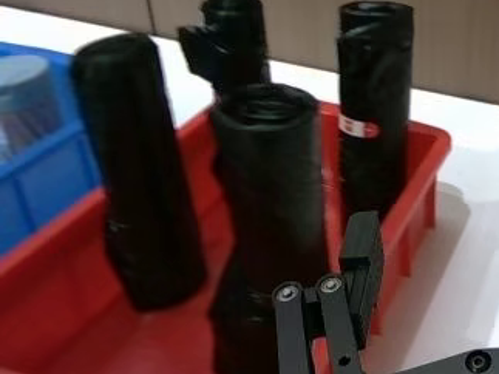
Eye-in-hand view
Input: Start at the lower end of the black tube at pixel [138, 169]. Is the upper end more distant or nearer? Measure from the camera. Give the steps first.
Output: Ends: upper [110, 36]; lower [168, 306]
Axis, lower to upper (right, down, forward): x=-0.14, y=-0.82, z=-0.56
Result: Nearer.
